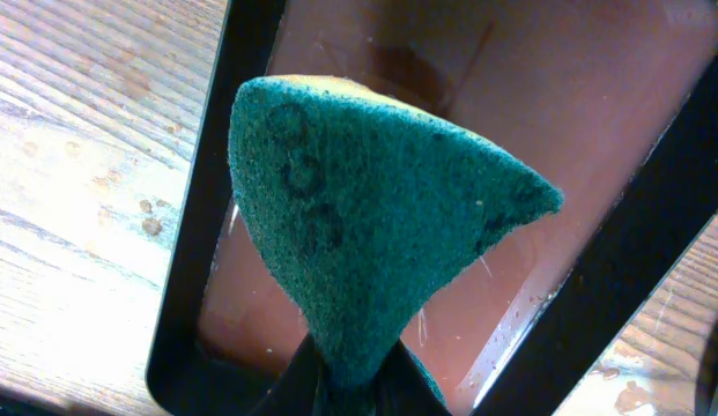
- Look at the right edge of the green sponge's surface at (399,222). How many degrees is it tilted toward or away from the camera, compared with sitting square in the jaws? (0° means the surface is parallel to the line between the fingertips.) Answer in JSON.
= {"direction": "away", "degrees": 5}
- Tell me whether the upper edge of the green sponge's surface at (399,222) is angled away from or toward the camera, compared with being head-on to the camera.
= toward
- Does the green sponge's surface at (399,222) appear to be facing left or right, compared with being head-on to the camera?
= right
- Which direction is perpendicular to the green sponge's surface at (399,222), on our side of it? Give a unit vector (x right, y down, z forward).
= x=0.11, y=0.24, z=-0.96
